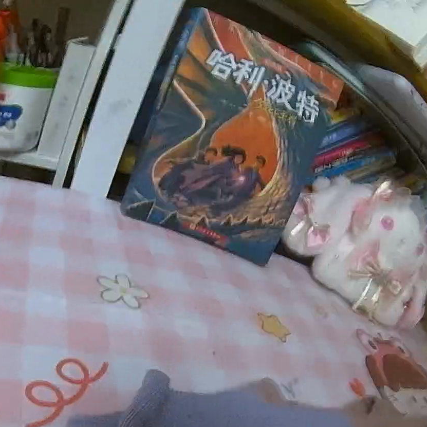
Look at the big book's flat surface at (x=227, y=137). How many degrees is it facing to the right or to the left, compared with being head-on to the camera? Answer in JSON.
{"direction": "right", "degrees": 15}
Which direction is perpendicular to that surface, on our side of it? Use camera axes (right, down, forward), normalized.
x=0.22, y=0.21, z=-0.95
